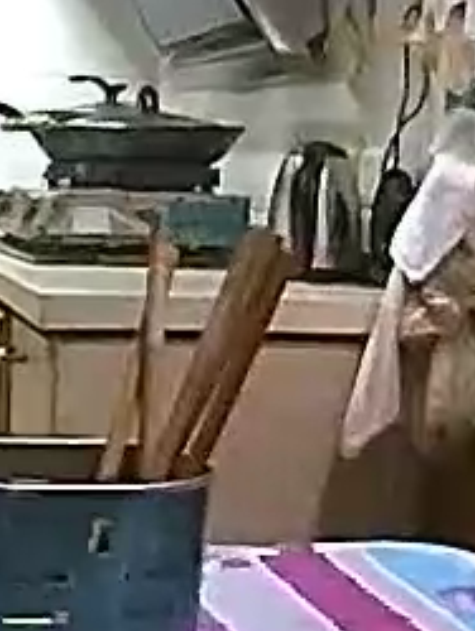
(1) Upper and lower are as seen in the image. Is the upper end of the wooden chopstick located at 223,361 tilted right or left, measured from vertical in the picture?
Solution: Right
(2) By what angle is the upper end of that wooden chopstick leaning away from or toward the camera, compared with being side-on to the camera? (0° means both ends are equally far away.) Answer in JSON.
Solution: {"direction": "away", "degrees": 9}
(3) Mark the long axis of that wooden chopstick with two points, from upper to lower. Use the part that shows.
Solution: 276,234 and 168,488
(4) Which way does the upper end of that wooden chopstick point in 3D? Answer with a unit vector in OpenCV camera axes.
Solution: [0.39, -0.90, 0.19]
